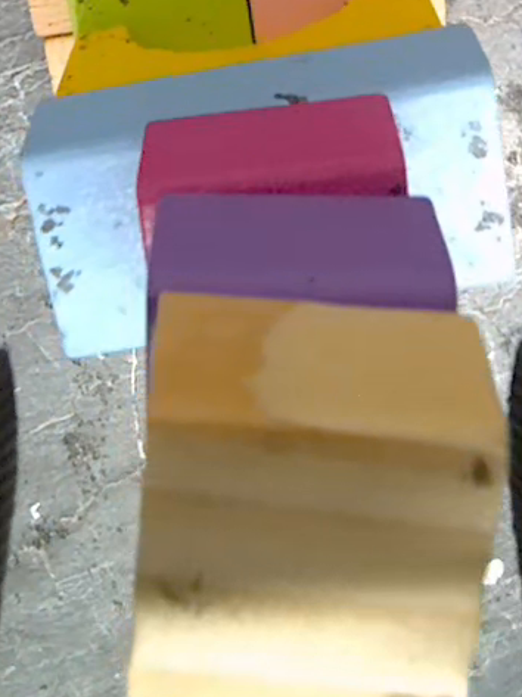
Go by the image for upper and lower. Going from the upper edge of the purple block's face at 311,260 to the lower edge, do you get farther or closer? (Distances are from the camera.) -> Closer.
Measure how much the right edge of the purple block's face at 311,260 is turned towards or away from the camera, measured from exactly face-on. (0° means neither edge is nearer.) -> Towards the camera by 1 degree.
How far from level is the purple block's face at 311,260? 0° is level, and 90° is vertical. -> 84 degrees.
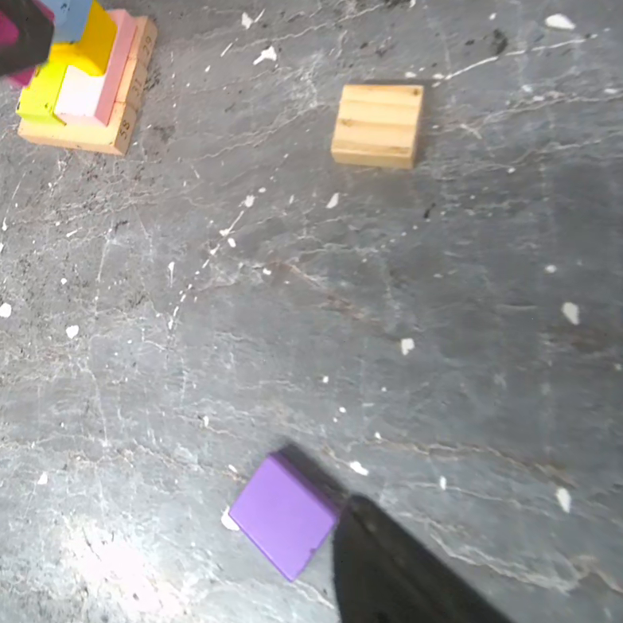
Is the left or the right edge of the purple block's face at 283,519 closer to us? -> The right edge.
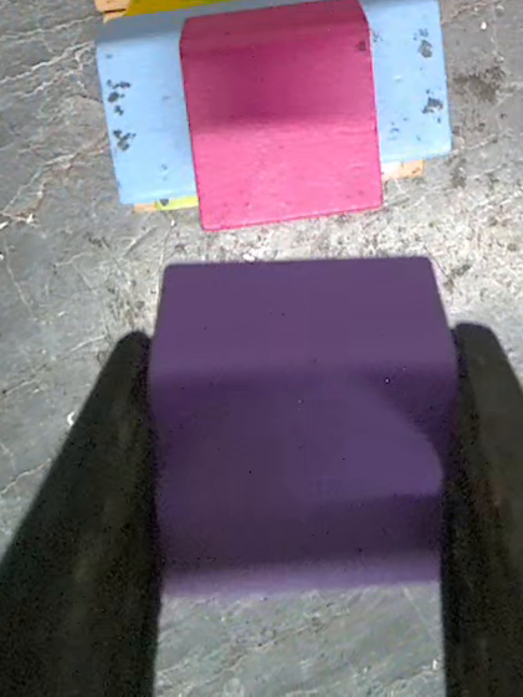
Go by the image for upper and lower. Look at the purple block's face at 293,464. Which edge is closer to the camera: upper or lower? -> The upper edge.
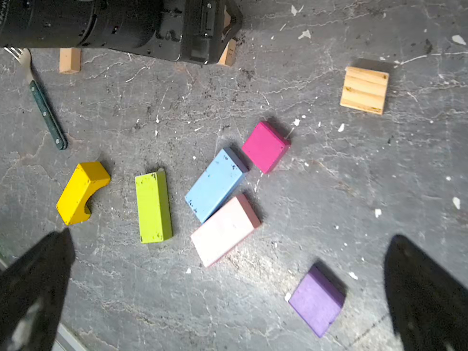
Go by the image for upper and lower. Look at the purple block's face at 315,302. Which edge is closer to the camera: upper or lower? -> The upper edge.
